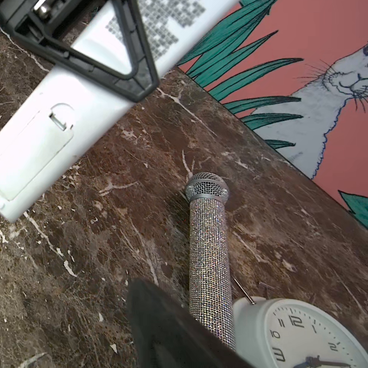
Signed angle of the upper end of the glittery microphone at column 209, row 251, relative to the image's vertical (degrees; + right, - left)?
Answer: -1
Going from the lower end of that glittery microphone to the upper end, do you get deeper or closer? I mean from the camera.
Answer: deeper
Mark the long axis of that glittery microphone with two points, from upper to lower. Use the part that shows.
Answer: column 207, row 172 and column 210, row 341
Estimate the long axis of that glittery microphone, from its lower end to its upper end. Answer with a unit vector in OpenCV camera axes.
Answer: x=0.05, y=-0.80, z=0.59
